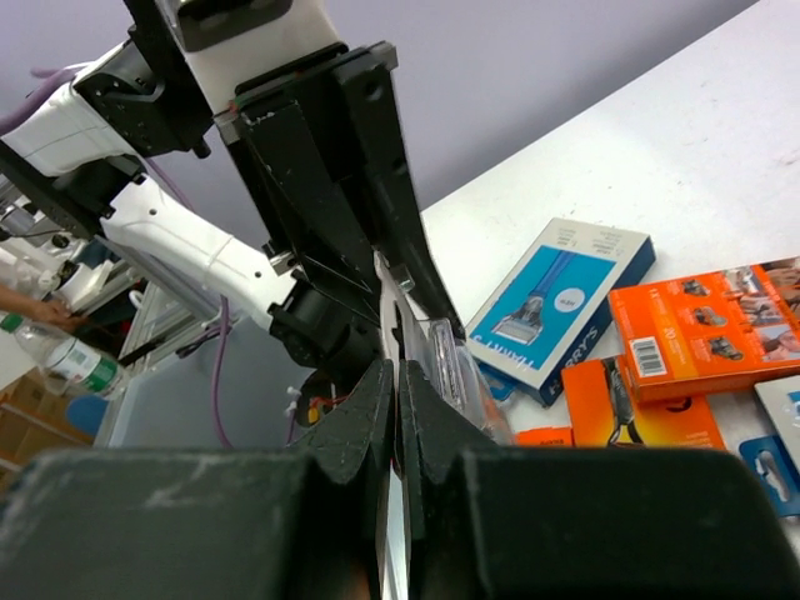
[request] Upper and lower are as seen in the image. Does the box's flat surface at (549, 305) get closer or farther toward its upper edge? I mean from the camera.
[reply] Farther
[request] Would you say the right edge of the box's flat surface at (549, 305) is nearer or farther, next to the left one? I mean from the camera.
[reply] Nearer
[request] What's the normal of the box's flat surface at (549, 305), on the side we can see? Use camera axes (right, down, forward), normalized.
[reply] [-0.51, -0.61, -0.61]
